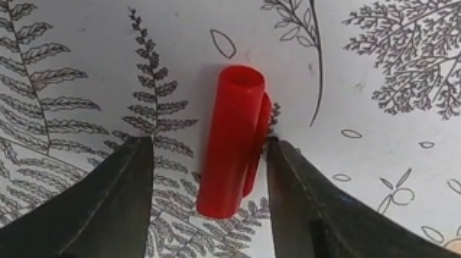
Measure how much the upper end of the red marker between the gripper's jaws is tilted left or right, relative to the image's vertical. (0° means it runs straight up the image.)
right by 12°
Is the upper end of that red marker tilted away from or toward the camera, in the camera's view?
toward
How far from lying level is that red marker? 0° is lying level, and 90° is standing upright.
1°
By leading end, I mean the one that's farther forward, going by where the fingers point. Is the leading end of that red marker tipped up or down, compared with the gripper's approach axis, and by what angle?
up by 72°
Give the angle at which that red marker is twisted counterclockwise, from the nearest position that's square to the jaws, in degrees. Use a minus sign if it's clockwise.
-9
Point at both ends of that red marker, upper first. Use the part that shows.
(250, 67) and (218, 219)
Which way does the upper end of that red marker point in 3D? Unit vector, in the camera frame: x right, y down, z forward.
[0.16, -0.80, -0.58]
